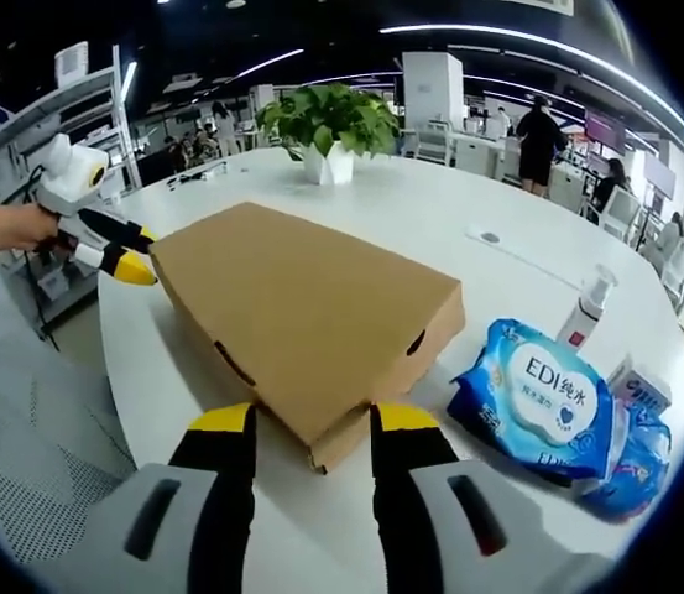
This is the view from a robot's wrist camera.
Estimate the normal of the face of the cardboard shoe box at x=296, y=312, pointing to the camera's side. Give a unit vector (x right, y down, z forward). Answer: x=-0.02, y=-0.76, z=-0.65
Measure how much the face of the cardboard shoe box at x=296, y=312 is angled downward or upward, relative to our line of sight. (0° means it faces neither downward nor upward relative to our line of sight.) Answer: 47° upward
